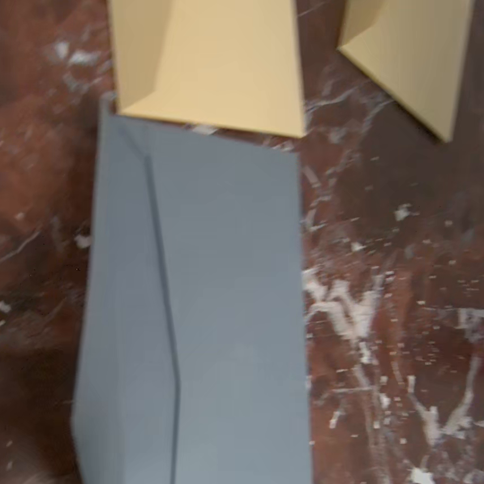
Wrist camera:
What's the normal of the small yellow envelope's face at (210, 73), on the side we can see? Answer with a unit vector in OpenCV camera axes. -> (0.70, -0.20, -0.69)
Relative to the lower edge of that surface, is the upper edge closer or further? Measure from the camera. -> Further
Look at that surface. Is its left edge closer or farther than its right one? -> Closer
